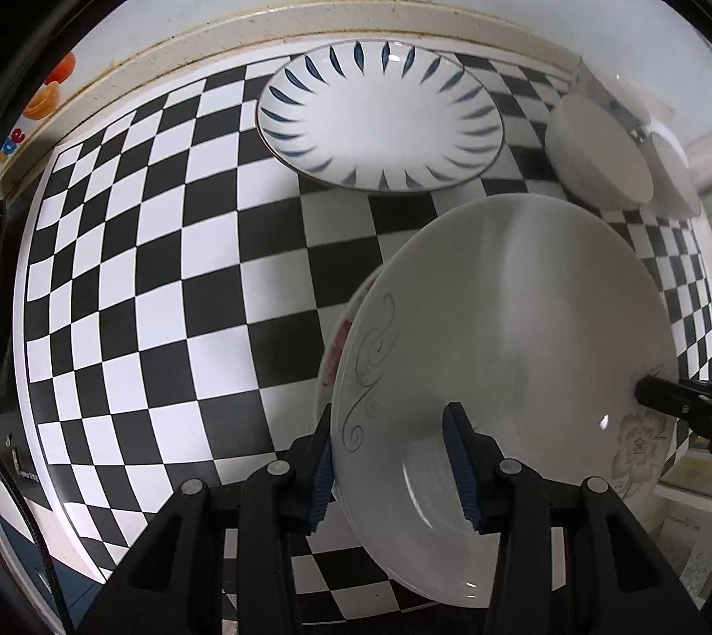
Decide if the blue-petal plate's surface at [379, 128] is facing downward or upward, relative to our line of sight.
up
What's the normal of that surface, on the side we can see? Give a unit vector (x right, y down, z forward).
x=0.03, y=-0.14, z=-0.99
